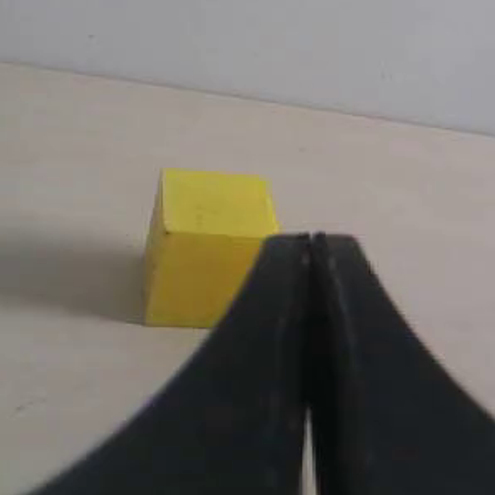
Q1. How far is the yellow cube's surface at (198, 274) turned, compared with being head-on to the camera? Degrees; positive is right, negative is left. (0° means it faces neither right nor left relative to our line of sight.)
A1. 5

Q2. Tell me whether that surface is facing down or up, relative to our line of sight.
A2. down

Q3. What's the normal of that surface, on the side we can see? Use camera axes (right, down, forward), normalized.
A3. [0.12, 0.63, -0.77]

